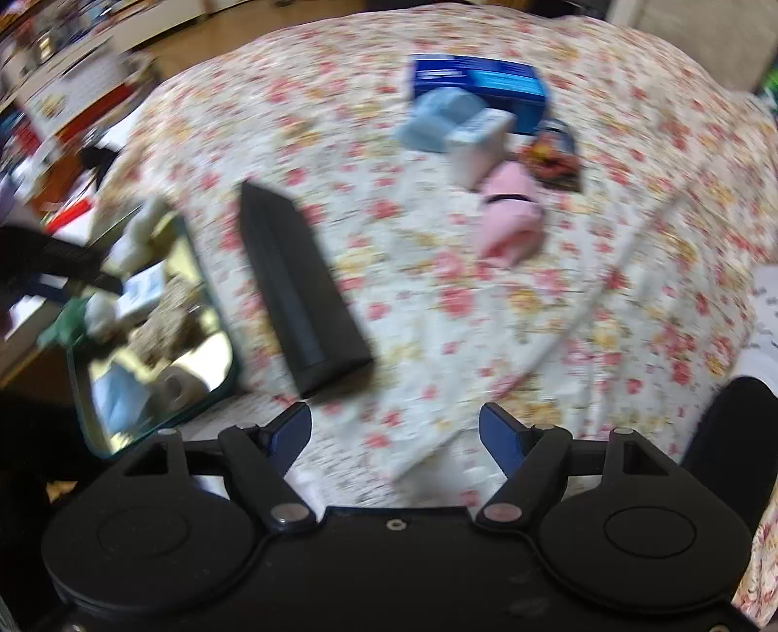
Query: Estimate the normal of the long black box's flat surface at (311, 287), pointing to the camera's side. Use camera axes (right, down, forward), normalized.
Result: (0.75, -0.55, -0.36)
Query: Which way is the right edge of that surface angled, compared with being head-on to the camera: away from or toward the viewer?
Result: away from the viewer
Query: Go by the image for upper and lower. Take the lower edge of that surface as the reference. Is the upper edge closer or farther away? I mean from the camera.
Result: farther away
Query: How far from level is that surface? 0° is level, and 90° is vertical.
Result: 59°
